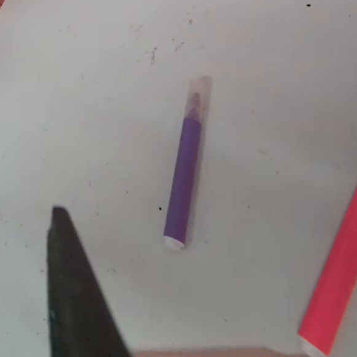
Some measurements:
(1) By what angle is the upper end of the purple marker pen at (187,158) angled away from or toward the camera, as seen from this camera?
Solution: 20 degrees away from the camera
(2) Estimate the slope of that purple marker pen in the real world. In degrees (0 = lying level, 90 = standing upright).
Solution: 1 degree
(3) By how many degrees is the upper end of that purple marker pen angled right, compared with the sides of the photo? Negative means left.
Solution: 10
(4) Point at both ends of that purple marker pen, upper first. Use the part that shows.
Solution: (201,75) and (172,248)
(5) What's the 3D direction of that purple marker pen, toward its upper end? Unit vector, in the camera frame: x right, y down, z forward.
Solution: (0.23, -0.93, 0.29)
